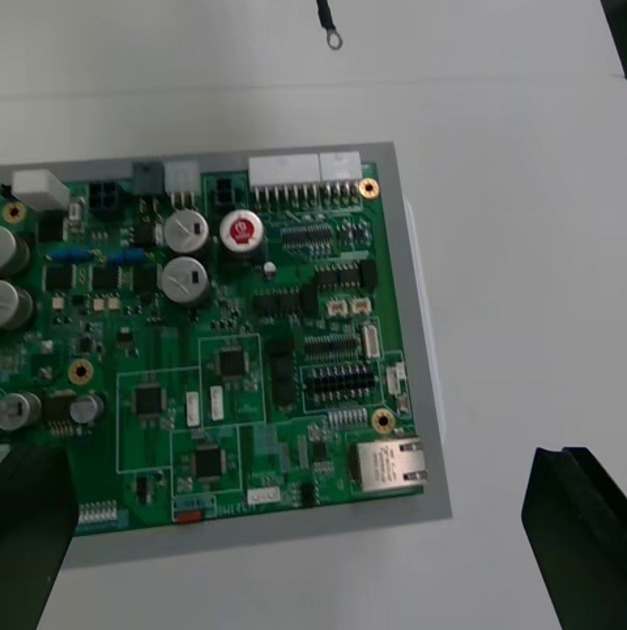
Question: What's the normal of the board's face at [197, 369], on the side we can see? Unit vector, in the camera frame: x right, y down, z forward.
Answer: x=0.08, y=-0.07, z=-0.99

